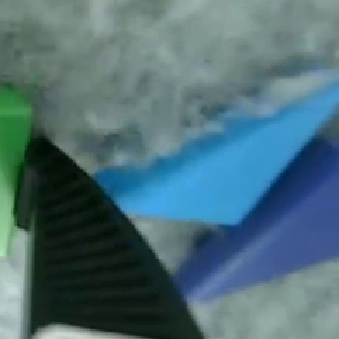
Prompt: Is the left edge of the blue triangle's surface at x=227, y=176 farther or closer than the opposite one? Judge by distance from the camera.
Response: closer

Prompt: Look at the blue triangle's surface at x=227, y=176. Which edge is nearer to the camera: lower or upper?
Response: upper

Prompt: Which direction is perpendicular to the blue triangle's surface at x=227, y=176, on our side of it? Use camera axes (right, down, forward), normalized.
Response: x=0.39, y=0.69, z=-0.61

